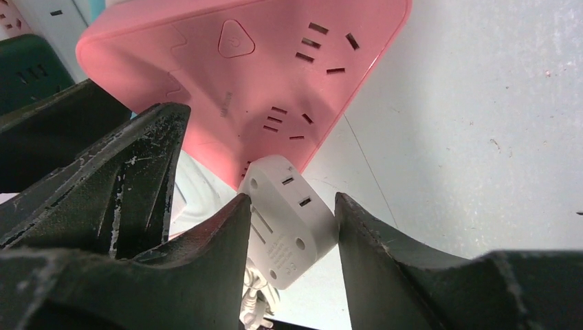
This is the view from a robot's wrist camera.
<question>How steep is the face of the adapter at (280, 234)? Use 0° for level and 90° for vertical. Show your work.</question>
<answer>Normal (right, down, forward): (-0.66, 0.31, -0.68)
Up: (-0.41, 0.58, -0.70)
Result: 21°</answer>
